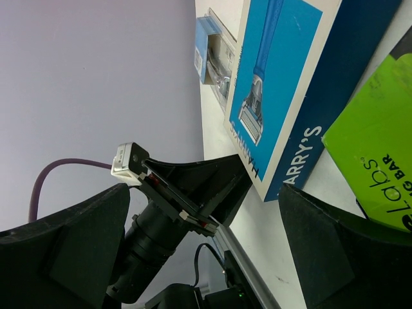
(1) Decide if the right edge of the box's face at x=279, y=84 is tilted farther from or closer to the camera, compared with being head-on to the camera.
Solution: Closer to the camera
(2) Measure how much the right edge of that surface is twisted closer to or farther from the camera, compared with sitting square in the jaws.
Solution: 75 degrees closer to the camera
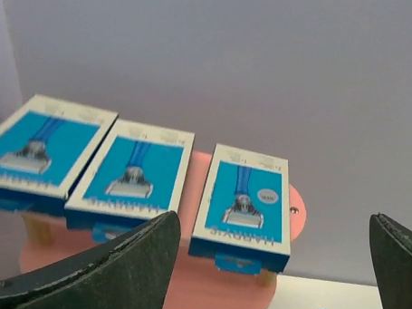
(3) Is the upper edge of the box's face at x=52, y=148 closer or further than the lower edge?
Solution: Further
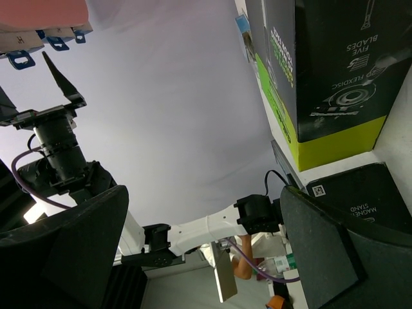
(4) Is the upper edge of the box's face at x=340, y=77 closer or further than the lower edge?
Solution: Closer
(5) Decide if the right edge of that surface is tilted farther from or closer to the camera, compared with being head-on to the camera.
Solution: Farther from the camera
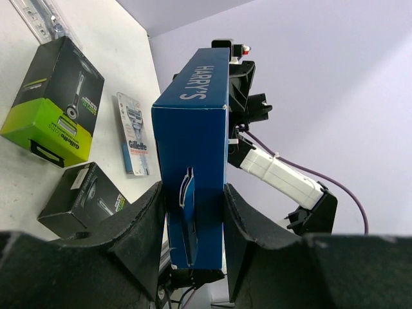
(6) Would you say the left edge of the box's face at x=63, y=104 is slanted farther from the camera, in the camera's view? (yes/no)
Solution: No
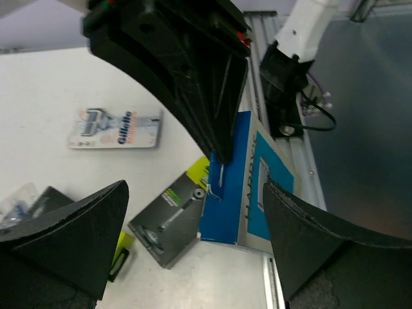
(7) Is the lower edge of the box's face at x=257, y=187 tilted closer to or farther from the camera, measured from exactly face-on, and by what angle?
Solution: 2 degrees closer to the camera
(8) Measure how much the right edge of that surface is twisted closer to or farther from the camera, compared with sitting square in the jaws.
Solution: 59 degrees farther from the camera
